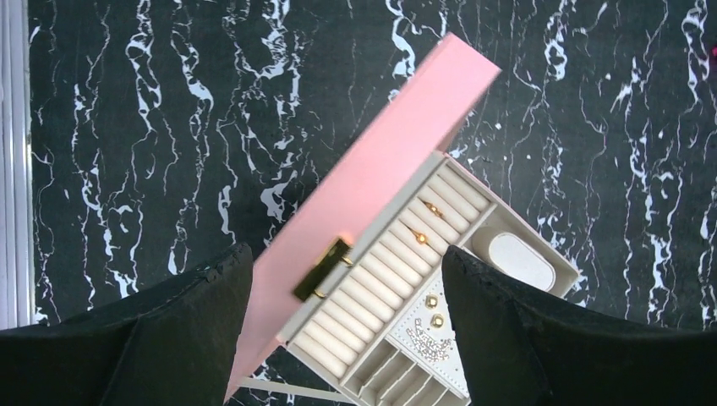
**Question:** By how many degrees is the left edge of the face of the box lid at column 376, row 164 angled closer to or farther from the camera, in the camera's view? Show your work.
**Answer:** Normal (right, down, forward): [-0.04, -0.05, -1.00]
Result: 0 degrees.

